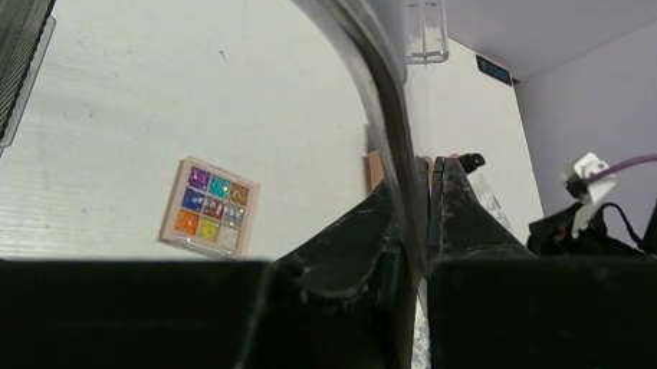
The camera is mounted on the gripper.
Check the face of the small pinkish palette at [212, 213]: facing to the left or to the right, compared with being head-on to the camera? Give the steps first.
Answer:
Normal (right, down, forward): [0.65, -0.28, -0.70]
Result: To the right.
